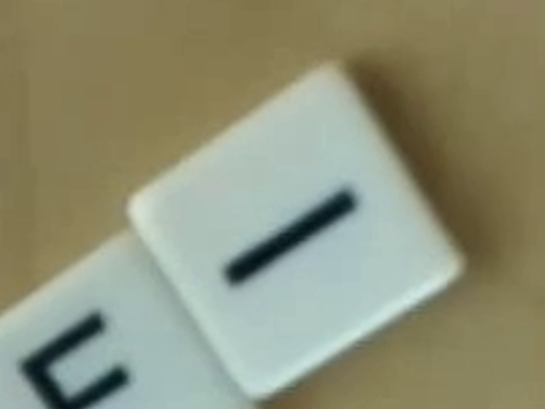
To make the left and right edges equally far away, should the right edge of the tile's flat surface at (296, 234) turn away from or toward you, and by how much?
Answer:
Turn it away from me by 2 degrees.
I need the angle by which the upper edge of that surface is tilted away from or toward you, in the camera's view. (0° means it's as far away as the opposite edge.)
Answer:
Toward me by 7 degrees.
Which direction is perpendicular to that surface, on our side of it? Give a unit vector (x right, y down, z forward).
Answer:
x=-0.04, y=0.11, z=-0.99
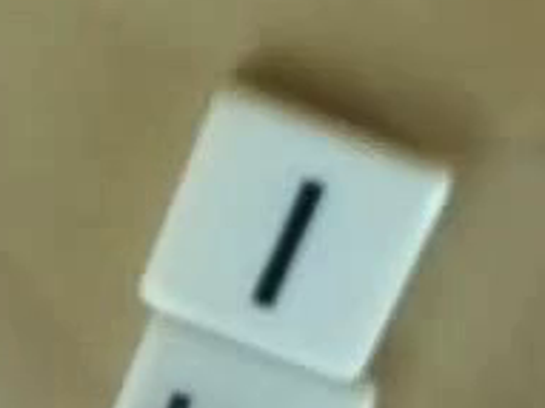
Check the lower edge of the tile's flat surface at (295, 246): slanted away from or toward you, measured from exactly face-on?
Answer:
Away from me.
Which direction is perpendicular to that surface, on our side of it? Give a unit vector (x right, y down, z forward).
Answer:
x=-0.07, y=0.34, z=-0.94
